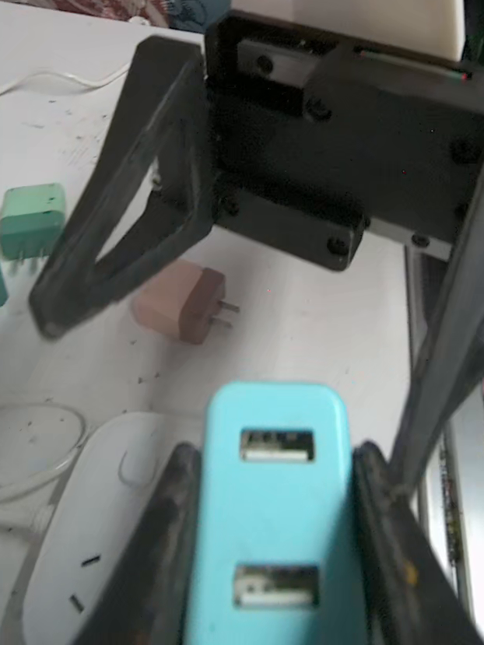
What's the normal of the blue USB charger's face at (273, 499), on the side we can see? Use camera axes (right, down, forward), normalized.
[0.01, -0.47, -0.88]

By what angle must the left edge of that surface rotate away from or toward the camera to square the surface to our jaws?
Turn it 3 deg away from the camera.

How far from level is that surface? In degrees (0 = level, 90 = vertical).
8 deg.

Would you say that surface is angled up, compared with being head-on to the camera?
Yes.

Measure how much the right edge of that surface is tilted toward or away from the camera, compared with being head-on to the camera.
3 deg away.

